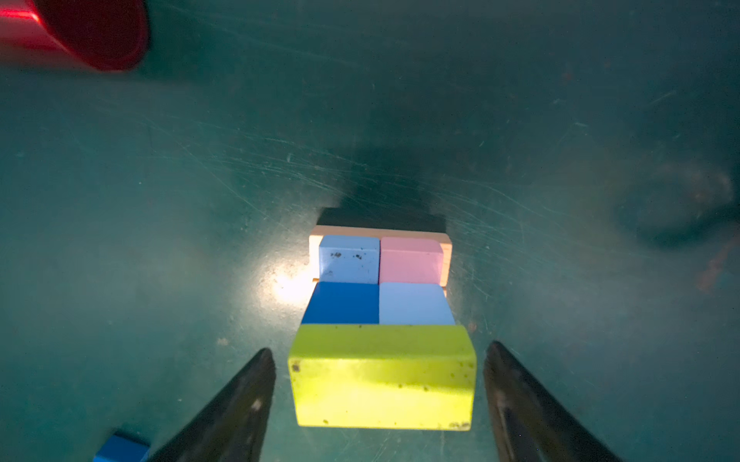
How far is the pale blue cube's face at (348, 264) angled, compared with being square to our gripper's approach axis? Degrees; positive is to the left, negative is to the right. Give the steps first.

Normal (right, down, forward): (-0.02, 0.32, -0.95)
Fingers: (0.00, -0.51, 0.86)
Result: 1

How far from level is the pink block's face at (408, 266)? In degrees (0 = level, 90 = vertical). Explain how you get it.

Normal (right, down, forward): (-0.06, 0.30, -0.95)
Up: (-0.04, 0.37, -0.93)
Result: 4 deg.

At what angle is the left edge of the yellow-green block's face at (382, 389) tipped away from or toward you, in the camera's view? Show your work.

Normal (right, down, forward): (-0.04, 0.35, -0.94)
Result: 0 deg.

